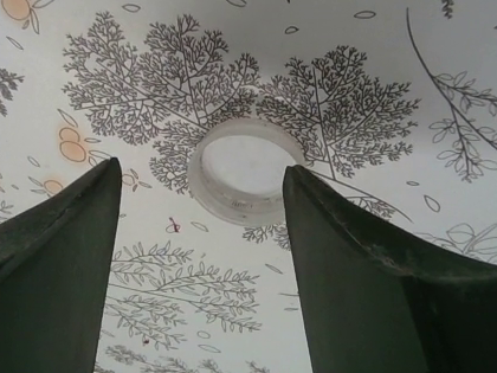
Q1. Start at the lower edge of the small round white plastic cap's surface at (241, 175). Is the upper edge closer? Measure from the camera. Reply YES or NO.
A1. YES

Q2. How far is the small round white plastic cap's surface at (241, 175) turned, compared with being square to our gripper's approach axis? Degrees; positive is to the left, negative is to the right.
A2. 12

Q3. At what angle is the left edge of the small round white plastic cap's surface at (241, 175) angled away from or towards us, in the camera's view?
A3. Away by 10°

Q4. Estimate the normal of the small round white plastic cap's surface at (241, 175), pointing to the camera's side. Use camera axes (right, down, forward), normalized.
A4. x=-0.13, y=0.64, z=-0.76

